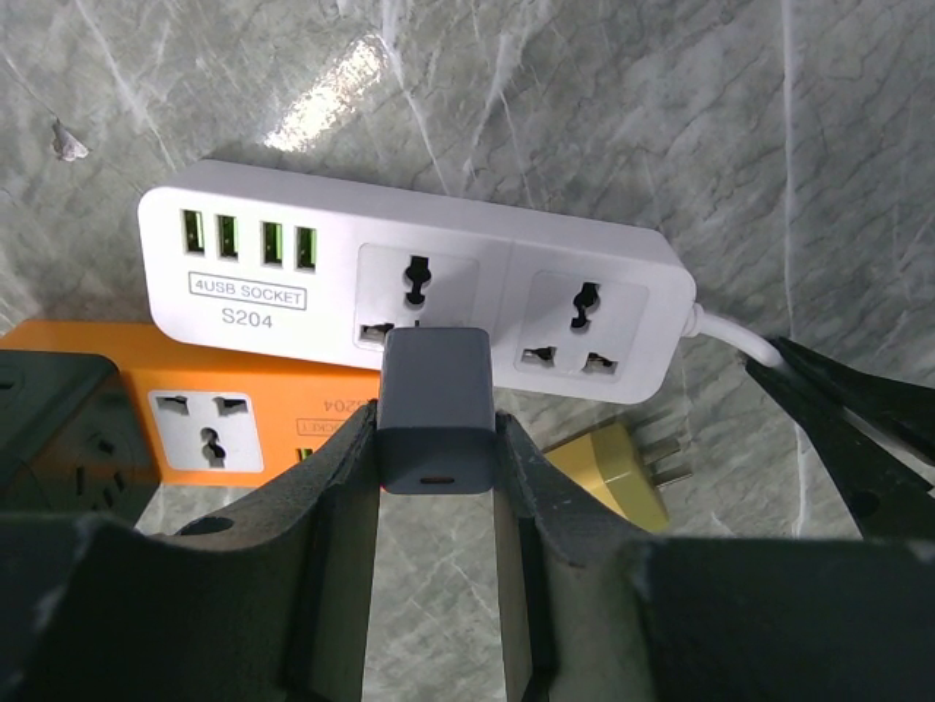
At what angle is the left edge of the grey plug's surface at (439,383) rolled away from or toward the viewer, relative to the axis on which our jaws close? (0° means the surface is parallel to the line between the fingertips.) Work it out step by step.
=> Normal (right, down, forward): [0.06, -0.74, -0.67]
Line between the fingertips: [1.00, 0.01, 0.00]
Result: 3° toward the viewer.
